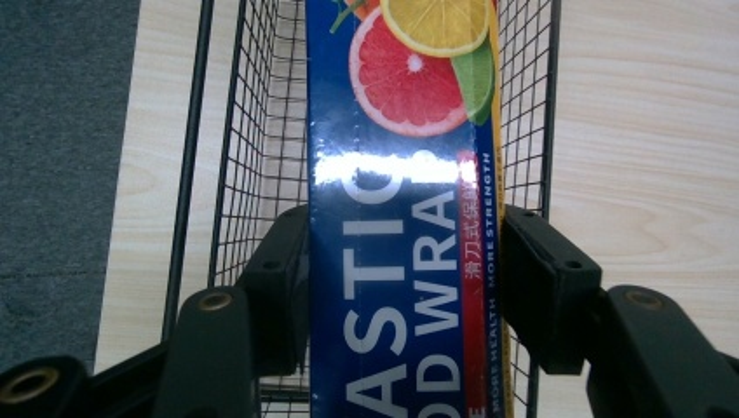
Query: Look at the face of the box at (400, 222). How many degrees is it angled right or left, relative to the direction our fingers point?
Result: left by 1 degree
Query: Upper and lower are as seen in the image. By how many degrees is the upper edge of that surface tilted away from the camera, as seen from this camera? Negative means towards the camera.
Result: 3
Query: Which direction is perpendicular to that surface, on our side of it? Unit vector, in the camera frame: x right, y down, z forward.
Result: (-0.02, -0.09, -1.00)
